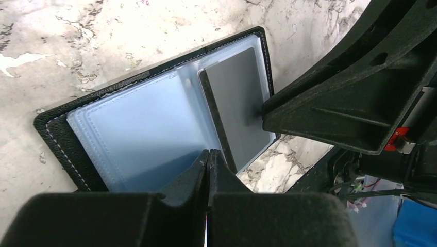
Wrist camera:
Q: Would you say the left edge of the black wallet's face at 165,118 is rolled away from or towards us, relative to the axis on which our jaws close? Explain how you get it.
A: Normal (right, down, forward): (0.63, 0.10, -0.77)
Line between the fingertips: (1.00, 0.00, 0.00)
Result: Towards.
